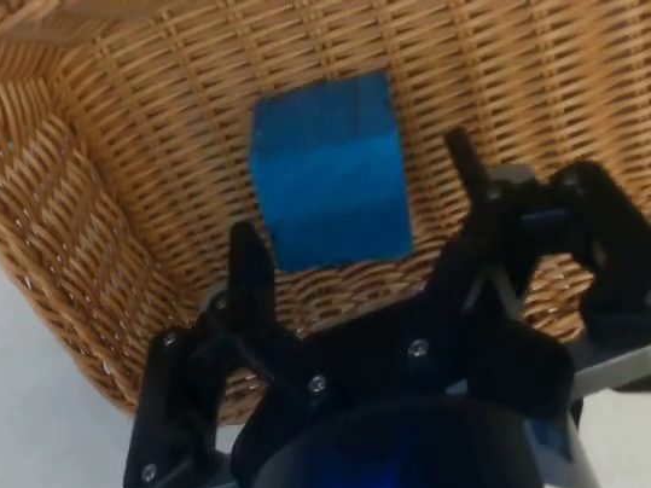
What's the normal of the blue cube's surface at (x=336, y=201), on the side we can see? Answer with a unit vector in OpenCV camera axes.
(-0.04, 0.52, -0.85)
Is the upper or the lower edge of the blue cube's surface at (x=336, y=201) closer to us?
Upper
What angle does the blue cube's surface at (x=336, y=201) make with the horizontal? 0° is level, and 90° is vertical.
5°
